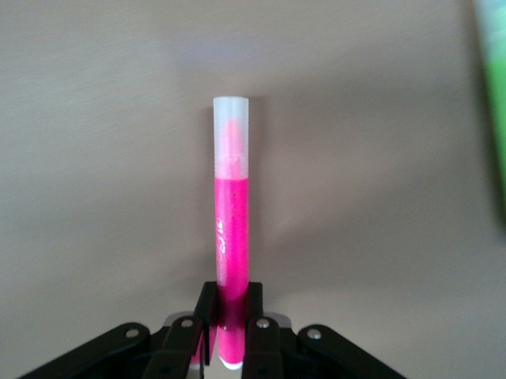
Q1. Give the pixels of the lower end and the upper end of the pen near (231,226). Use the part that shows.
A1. (231,369) and (232,97)

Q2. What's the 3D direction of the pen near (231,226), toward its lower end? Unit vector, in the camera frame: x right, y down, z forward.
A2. x=-0.01, y=0.99, z=0.14

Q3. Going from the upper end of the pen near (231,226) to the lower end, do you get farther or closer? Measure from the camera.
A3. farther

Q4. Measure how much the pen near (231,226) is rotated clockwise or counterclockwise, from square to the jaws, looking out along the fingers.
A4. CW by 1 degree

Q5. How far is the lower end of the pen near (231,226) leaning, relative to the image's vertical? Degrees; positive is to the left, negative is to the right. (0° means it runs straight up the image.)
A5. 0

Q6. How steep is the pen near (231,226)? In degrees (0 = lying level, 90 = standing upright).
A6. 9 degrees

